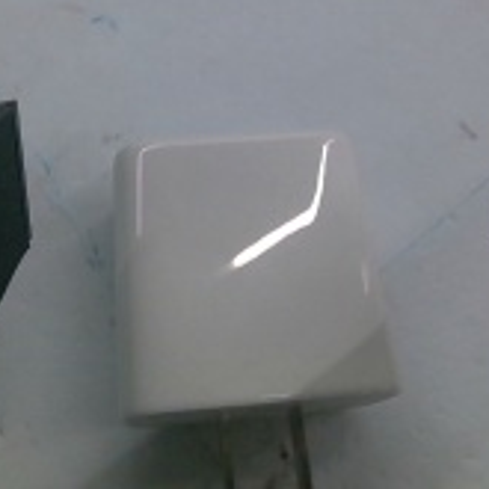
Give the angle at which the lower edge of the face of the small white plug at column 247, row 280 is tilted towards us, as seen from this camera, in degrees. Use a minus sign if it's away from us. 14
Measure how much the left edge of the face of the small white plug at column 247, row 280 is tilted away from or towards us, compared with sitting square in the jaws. 1 degree towards us
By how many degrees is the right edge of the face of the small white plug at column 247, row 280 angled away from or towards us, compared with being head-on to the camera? 4 degrees away from us
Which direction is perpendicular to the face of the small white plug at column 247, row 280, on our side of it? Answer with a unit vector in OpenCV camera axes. [0.07, -0.29, -0.95]
